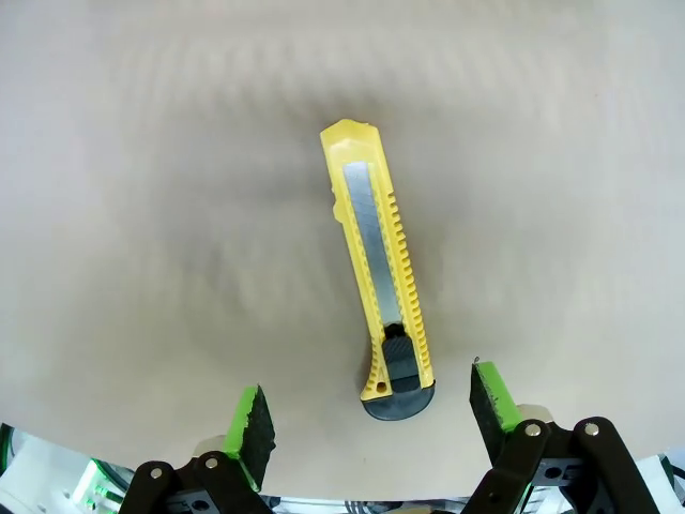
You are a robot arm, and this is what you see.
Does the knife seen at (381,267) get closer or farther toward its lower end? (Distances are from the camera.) Farther.
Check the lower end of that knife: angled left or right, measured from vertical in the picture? Right.
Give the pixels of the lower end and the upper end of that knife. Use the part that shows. (411,418) and (348,118)
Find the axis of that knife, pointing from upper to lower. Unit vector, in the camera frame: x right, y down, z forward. x=0.22, y=0.93, z=0.29
